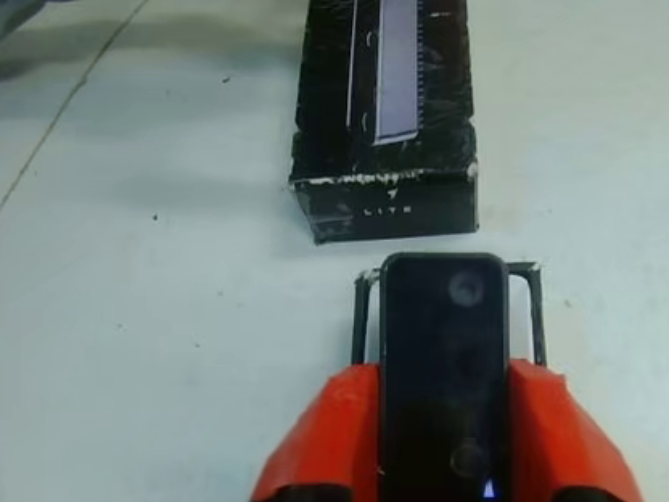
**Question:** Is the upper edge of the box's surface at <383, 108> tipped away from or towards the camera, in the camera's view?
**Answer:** Away from the camera.

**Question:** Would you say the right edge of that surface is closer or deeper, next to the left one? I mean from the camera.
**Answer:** Closer.

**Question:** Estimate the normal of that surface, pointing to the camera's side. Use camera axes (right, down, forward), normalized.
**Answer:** (-0.24, -0.61, -0.76)

